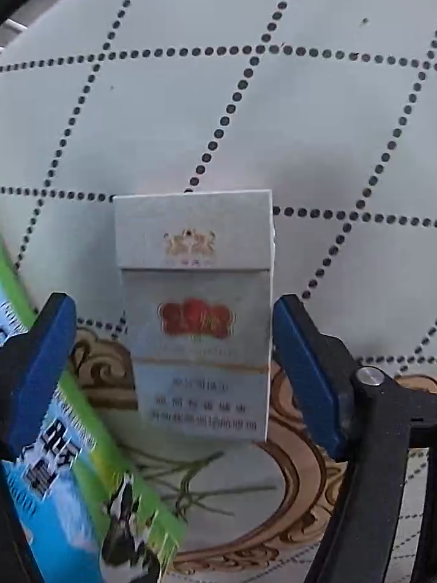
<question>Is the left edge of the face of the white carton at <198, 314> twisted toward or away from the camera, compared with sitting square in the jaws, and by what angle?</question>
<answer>Away from the camera by 17°.</answer>
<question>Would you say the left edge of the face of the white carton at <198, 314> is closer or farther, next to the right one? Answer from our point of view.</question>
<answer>Farther.</answer>
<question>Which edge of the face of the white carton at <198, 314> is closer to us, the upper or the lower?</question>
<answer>The upper edge.</answer>
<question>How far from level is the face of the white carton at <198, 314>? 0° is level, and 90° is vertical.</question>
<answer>2°.</answer>
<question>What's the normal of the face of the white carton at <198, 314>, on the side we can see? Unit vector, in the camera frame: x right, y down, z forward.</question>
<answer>x=-0.17, y=0.38, z=-0.91</answer>
